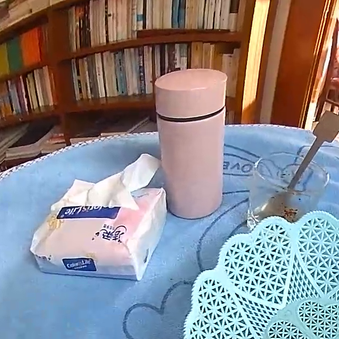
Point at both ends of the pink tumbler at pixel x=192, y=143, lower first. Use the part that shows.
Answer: x=195, y=218 and x=192, y=68
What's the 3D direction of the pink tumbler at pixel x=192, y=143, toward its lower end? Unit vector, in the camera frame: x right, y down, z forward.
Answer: [0.12, 0.81, 0.58]
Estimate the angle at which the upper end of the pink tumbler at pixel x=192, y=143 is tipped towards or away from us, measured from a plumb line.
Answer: 3 deg towards us.
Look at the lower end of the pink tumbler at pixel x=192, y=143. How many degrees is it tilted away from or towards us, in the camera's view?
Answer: 33 deg away from us.
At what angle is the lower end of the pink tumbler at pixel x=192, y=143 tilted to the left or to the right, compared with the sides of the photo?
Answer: 1 deg to the right.
